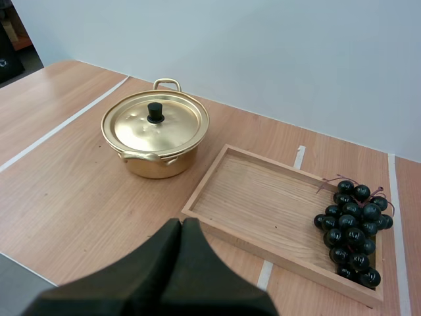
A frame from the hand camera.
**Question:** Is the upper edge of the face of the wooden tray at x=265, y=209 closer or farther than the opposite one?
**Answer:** farther

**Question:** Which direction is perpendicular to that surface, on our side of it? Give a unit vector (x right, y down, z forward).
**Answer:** x=0.05, y=-0.70, z=-0.71

